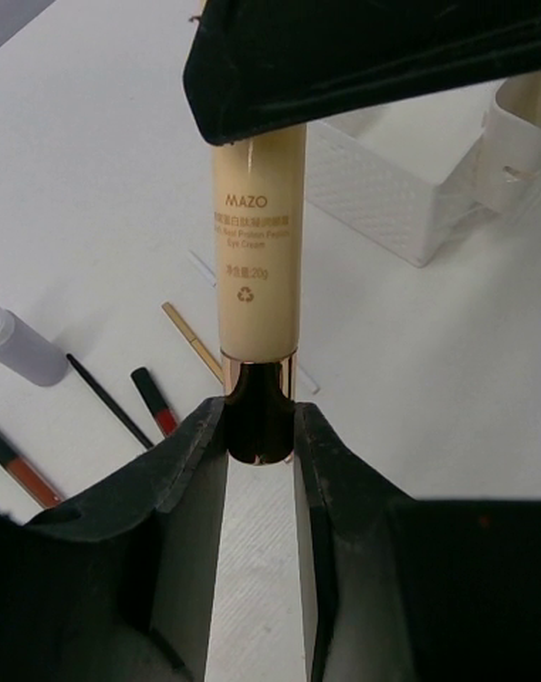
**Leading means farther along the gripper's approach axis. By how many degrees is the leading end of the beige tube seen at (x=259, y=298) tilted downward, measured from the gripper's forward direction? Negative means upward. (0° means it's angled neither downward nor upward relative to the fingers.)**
-65

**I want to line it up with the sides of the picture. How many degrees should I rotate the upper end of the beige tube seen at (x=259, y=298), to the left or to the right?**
0 deg

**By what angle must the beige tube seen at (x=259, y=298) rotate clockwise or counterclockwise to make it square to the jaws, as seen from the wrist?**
Turn it CCW by 1 deg

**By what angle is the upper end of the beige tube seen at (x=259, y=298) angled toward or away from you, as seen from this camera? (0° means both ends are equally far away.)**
Toward by 22 deg

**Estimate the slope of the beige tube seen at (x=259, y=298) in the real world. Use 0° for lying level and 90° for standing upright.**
46 deg

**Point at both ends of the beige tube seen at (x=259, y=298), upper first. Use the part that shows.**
(x=259, y=126) and (x=260, y=462)

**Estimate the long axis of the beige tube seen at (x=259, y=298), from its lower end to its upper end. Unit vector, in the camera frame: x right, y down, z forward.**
x=0.01, y=-0.91, z=-0.42

